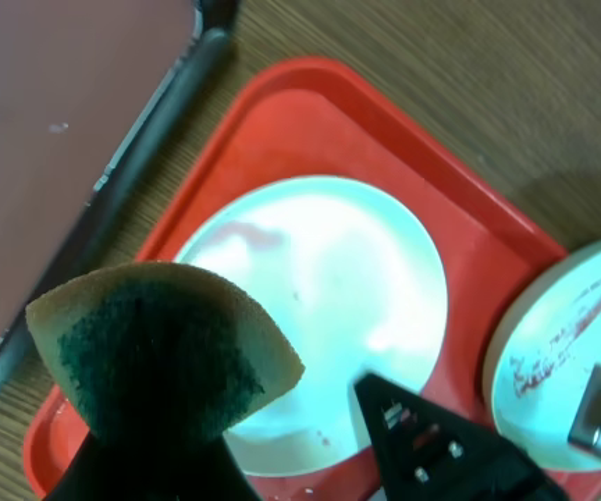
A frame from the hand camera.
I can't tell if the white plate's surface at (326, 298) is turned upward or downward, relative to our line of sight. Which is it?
Down
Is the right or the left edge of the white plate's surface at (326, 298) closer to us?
Left
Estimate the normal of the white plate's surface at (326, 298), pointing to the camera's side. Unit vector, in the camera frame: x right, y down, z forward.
x=0.42, y=0.25, z=-0.87
